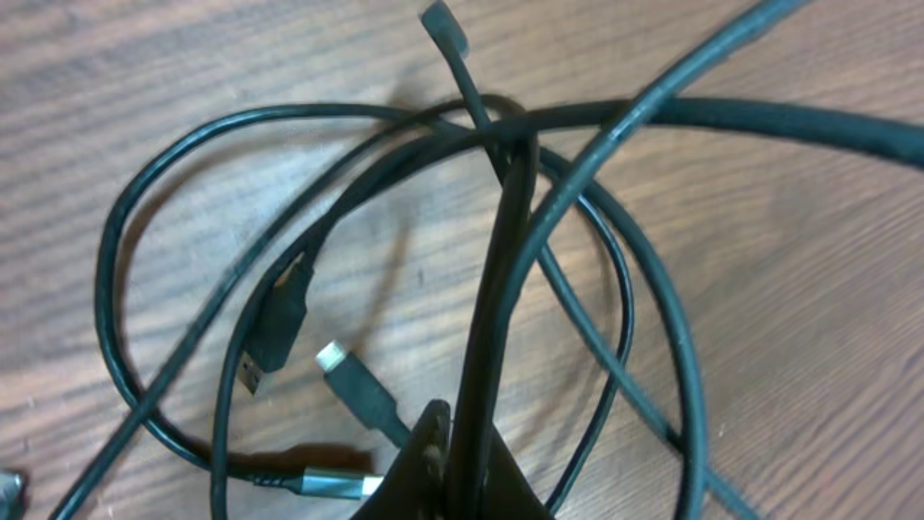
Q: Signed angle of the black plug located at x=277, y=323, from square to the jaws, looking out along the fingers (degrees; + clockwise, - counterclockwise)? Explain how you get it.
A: Ends: upper x=306, y=259; lower x=246, y=391
Axis, lower to upper (right, down, forward): x=0.39, y=-0.91, z=0.12
Fingers: x=0.01, y=-0.44, z=0.90
Result: 26
